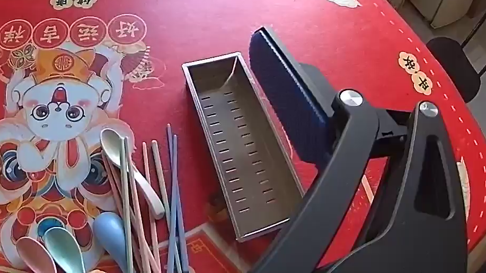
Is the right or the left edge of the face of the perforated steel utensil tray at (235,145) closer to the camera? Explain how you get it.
Normal (right, down, forward): x=0.18, y=-0.44, z=-0.88
Result: left
